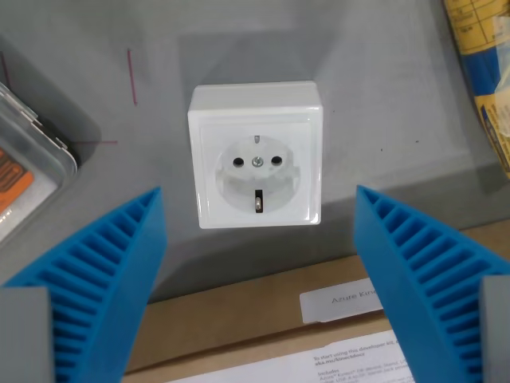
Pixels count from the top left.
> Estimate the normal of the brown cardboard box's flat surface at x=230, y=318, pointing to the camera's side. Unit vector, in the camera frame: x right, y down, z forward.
[-0.28, -0.89, -0.36]
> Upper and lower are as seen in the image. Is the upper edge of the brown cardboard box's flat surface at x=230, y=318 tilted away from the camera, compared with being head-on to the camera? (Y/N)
Y
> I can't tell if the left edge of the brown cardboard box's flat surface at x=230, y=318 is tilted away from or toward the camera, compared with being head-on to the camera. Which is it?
Away from the camera
